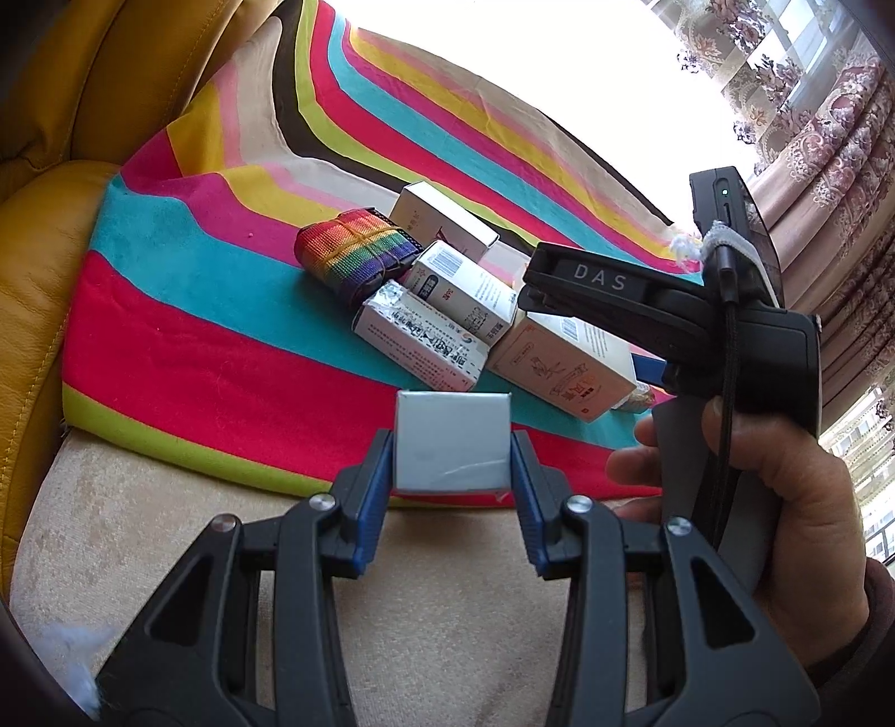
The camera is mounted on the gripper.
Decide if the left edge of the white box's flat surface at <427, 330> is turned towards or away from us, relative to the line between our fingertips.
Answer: towards
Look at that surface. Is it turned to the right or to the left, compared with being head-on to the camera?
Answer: right
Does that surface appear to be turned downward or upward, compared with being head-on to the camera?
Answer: up
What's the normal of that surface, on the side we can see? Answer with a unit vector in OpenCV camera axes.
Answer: (0.48, -0.56, -0.68)
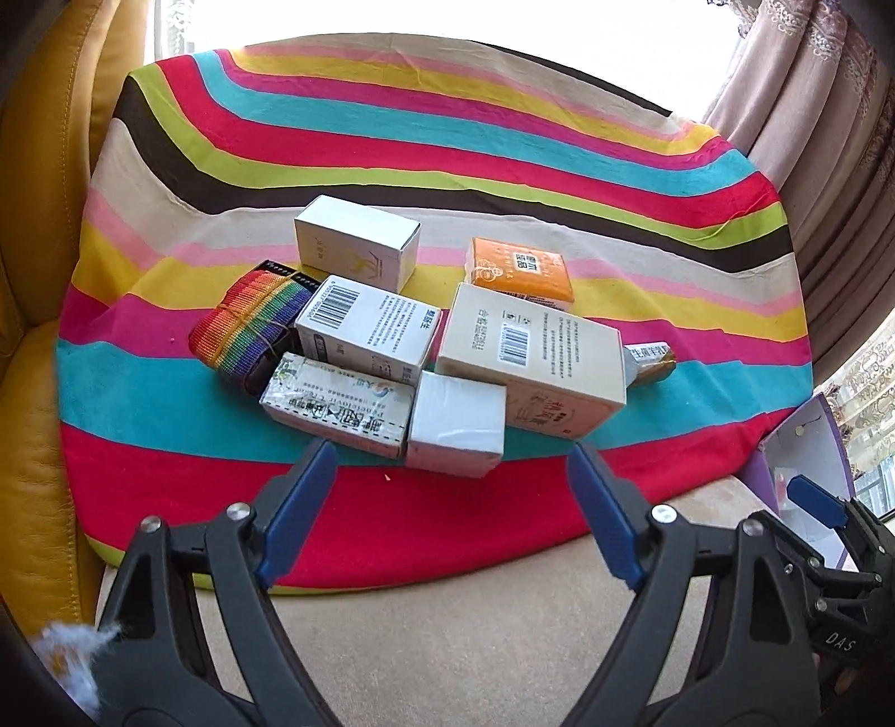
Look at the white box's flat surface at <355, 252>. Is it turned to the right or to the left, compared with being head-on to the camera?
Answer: left
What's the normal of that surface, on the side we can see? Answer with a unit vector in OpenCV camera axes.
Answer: (-0.30, 0.76, -0.57)
